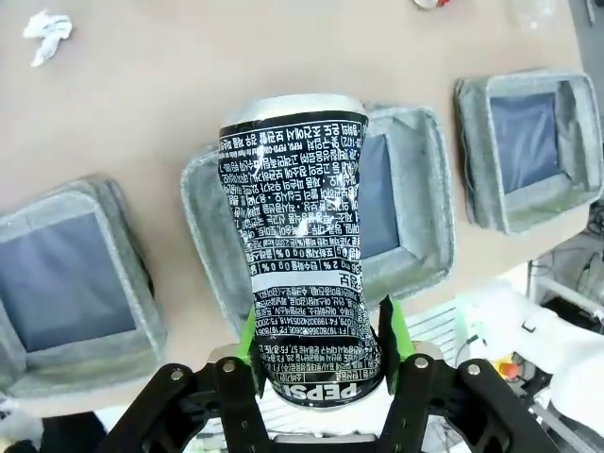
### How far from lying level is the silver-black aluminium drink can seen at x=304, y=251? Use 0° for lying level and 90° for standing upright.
7 degrees

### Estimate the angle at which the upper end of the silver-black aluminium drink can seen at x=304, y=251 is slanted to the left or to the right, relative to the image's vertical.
Left by 7 degrees

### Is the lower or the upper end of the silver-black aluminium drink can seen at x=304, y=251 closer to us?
Upper

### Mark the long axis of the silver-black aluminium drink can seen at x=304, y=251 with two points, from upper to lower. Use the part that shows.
x=284, y=95 and x=325, y=407

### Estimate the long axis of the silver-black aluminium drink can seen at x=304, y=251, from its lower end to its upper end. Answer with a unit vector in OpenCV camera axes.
[-0.13, -0.98, -0.13]

